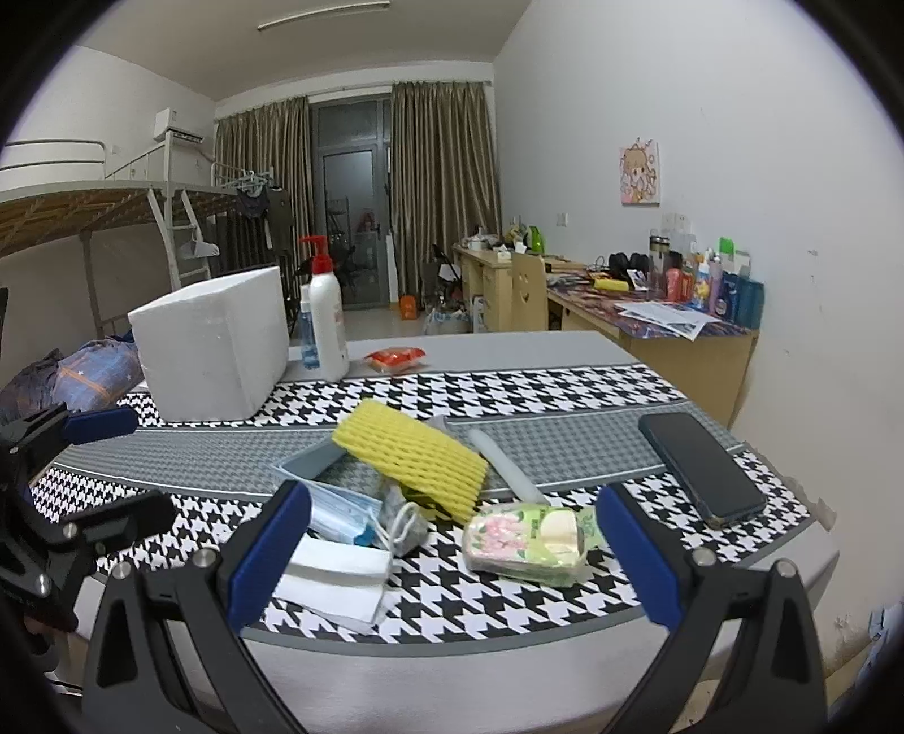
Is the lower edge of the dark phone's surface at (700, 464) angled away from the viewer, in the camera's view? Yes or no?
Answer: no
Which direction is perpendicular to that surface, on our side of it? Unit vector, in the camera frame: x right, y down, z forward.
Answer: x=-0.03, y=-0.92, z=-0.40
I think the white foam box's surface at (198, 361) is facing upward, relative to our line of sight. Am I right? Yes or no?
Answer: no
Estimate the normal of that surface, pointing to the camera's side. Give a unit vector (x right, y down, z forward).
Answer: x=0.10, y=0.40, z=-0.91
